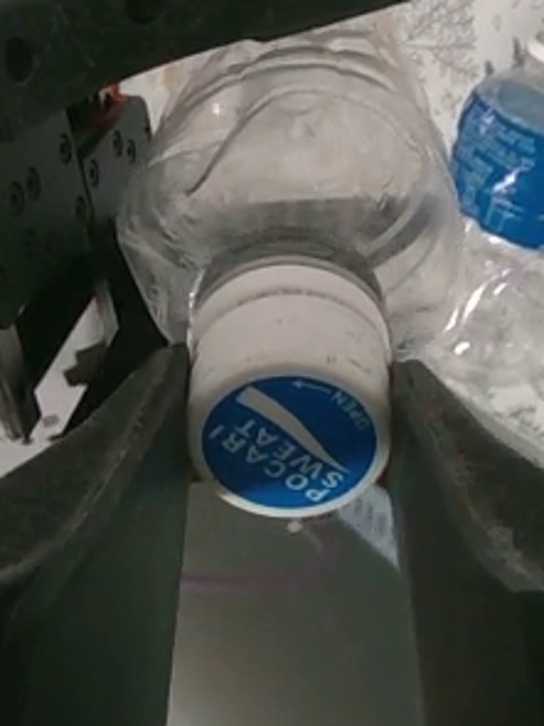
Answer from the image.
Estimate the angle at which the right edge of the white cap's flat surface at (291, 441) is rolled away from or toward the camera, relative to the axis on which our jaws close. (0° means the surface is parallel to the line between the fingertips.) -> 1° toward the camera
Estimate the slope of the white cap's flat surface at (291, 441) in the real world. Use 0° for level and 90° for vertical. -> 52°
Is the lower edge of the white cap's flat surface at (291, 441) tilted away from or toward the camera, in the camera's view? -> Away from the camera
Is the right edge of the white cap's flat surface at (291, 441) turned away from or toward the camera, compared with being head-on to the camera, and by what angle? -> 2° toward the camera
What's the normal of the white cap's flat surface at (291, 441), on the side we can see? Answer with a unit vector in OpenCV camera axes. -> [-0.05, 0.53, -0.85]
